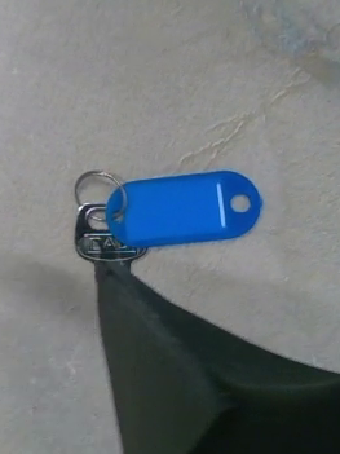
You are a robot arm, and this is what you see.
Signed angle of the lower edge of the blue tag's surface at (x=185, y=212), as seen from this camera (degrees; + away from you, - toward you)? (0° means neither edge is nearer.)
5
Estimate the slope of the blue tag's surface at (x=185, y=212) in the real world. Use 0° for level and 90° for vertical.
3°.
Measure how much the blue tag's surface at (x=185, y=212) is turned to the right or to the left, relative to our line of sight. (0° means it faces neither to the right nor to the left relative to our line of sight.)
Right by 8°.
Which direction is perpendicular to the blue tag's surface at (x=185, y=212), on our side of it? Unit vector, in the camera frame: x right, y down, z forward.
x=0.12, y=0.11, z=-0.99
